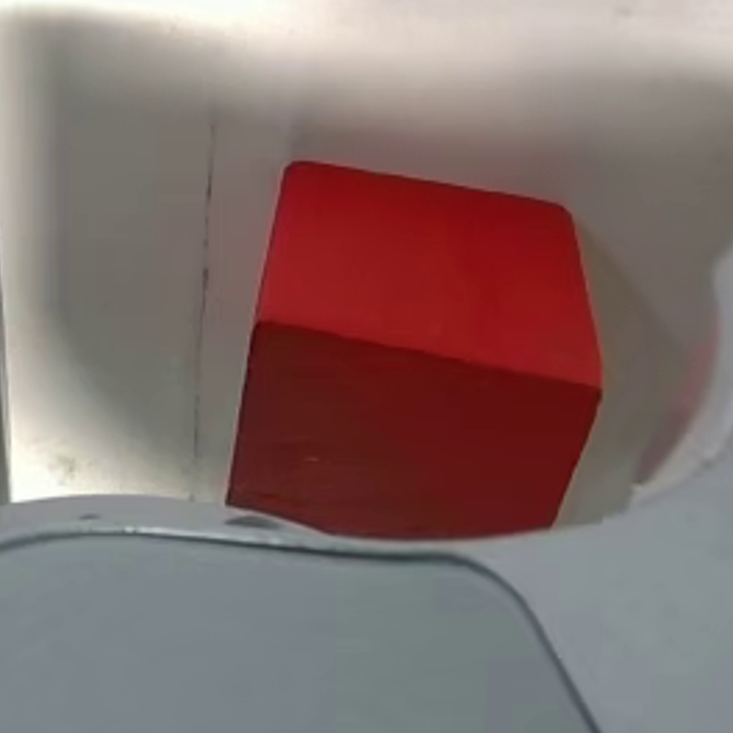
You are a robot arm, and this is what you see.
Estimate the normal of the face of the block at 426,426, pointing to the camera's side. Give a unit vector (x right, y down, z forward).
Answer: [0.01, 0.56, -0.83]
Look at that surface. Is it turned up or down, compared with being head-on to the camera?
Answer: Down
